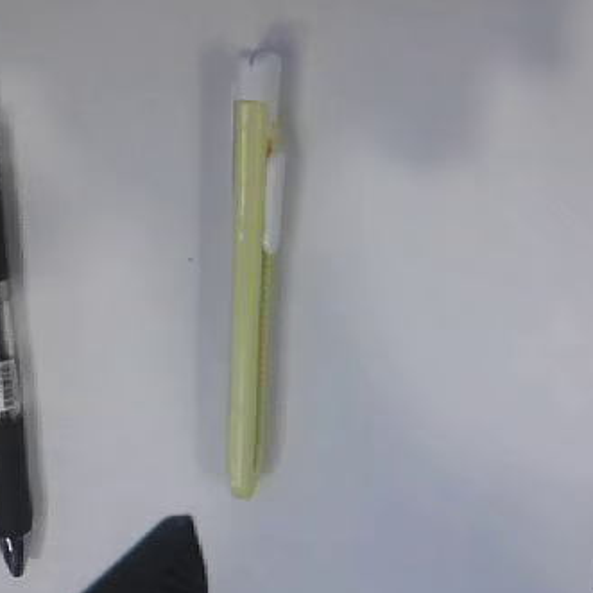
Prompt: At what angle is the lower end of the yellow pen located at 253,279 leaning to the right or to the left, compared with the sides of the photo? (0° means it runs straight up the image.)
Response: 2° left.

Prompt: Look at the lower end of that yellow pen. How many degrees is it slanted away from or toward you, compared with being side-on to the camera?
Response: 15° away.

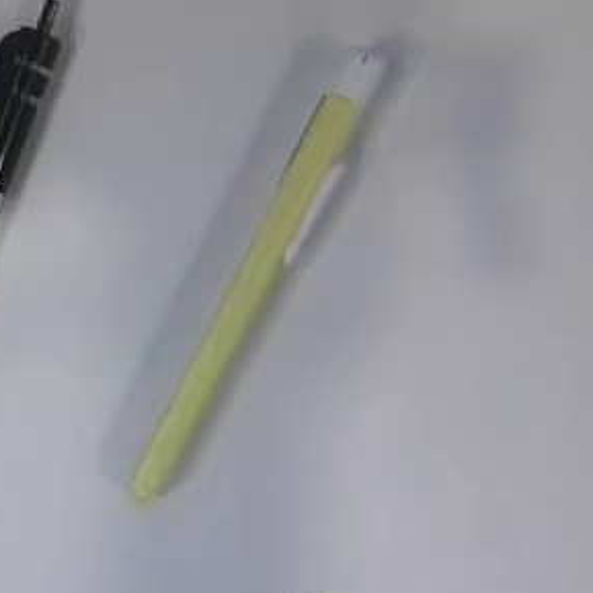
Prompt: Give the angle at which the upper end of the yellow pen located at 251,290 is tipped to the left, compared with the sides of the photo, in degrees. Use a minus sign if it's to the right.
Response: -28

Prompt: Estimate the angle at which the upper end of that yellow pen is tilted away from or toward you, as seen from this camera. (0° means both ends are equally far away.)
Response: 6° toward.

